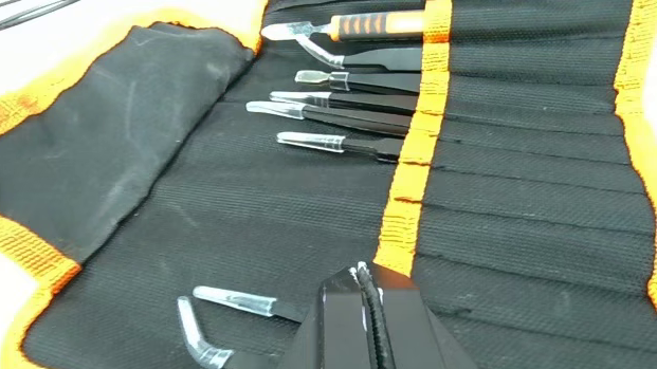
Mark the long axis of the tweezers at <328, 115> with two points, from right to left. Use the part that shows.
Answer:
<409, 126> and <246, 104>
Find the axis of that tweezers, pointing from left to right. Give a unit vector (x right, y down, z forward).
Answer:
x=0.93, y=0.18, z=-0.33
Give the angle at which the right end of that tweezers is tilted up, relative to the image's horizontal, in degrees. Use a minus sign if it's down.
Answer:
-8
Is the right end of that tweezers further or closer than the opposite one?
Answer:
closer
